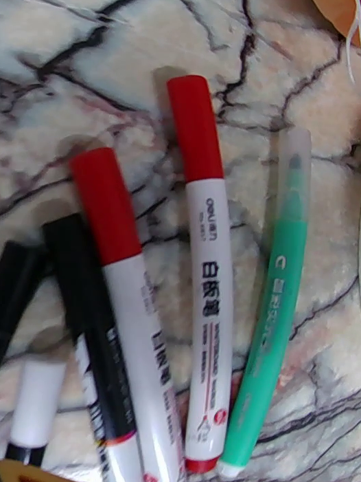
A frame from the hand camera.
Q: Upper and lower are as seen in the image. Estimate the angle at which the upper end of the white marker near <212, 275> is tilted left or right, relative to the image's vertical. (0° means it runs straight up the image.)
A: 2° left.
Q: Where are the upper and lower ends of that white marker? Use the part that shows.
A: <185, 76> and <200, 472>
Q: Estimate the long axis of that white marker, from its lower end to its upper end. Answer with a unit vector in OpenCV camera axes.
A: x=-0.09, y=-1.00, z=0.03
